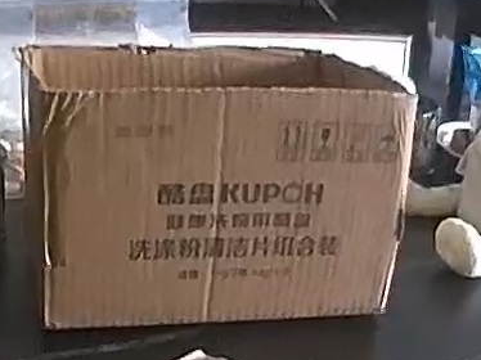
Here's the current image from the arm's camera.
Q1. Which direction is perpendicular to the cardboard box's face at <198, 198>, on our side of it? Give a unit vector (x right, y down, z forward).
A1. x=0.29, y=0.34, z=-0.89

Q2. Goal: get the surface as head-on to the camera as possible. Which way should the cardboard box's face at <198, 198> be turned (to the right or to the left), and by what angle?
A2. turn it 15° to the left

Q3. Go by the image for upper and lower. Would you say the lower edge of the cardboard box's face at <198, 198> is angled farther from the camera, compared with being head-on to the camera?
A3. yes

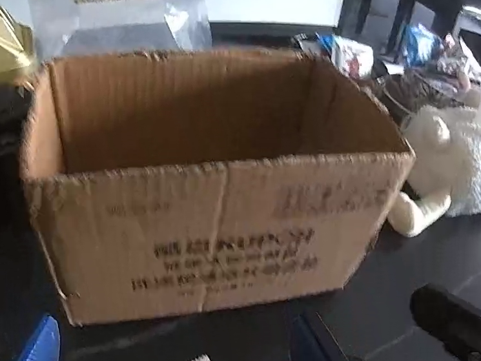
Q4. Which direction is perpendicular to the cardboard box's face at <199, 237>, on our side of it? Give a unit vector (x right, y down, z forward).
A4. x=0.27, y=0.67, z=-0.69

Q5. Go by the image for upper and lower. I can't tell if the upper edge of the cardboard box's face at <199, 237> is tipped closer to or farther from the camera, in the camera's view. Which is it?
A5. closer to the camera

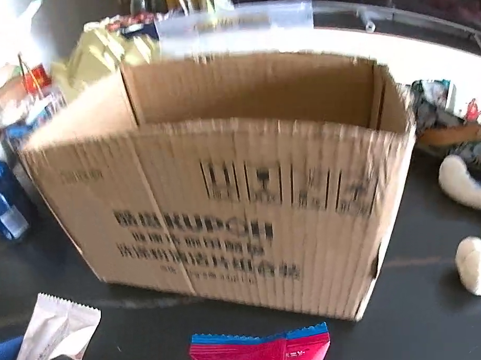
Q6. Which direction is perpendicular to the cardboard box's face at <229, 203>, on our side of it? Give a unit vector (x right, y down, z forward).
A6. x=-0.27, y=0.60, z=-0.75

